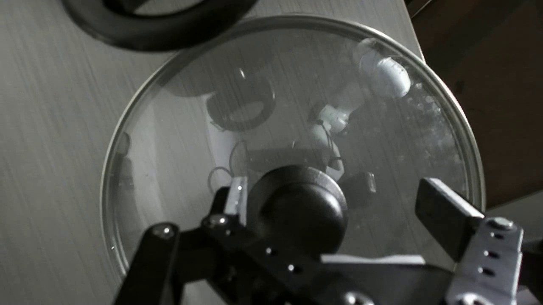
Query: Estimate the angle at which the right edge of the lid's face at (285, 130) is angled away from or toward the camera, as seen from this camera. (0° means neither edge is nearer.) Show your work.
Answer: Normal (right, down, forward): x=-0.01, y=0.04, z=-1.00
Result: 2 deg away from the camera.
